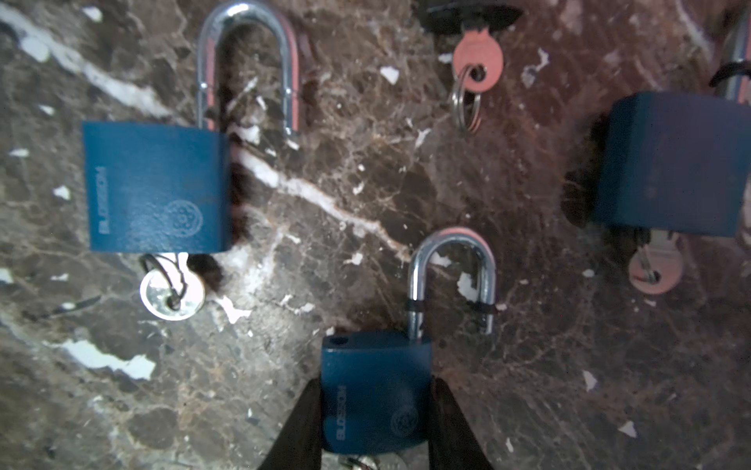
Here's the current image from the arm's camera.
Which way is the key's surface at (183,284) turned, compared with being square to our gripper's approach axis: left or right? right
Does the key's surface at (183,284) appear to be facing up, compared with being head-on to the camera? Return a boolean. false
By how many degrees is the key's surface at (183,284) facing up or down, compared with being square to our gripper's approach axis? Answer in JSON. {"direction": "up", "degrees": 18}
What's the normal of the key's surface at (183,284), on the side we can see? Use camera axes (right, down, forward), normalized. x=0.17, y=0.13, z=-0.98
